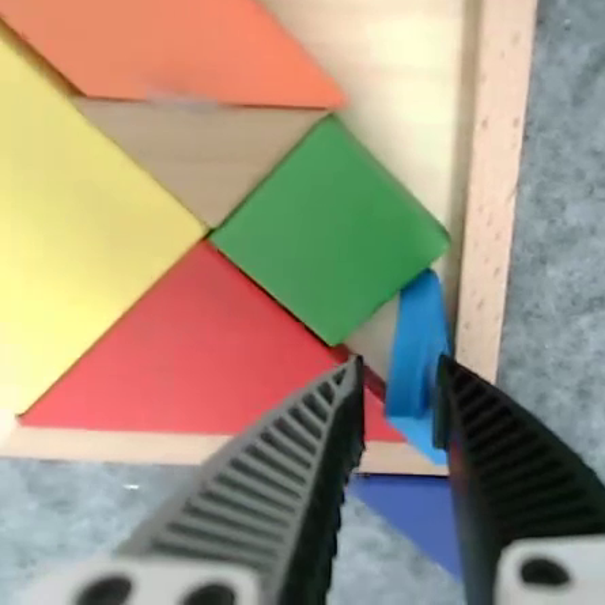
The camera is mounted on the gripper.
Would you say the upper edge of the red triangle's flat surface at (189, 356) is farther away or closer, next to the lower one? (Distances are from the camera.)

Closer.

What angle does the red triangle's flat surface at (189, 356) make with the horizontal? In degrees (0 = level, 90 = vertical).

0 degrees.

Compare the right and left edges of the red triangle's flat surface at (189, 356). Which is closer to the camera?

The right edge.

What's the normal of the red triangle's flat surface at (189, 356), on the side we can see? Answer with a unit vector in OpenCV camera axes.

[-0.16, 0.53, -0.83]

